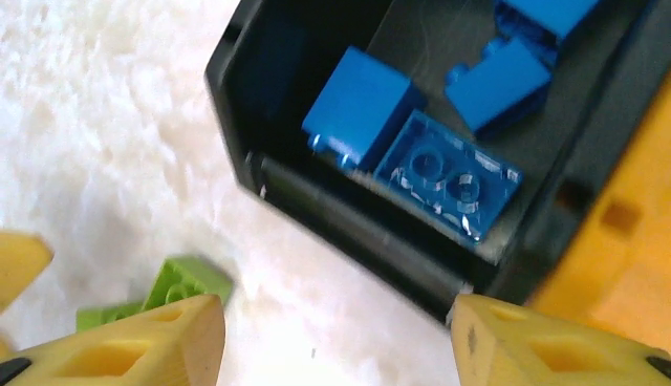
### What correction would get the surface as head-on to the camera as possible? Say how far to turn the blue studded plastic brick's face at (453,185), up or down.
0 deg.

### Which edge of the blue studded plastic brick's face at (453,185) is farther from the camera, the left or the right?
The left edge.

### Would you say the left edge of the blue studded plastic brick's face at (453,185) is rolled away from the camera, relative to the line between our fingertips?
Yes.

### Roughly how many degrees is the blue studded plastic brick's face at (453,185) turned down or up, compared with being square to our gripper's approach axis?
30 deg up.

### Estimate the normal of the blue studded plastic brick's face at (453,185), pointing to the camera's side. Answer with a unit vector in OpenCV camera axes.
[-0.44, 0.01, -0.90]

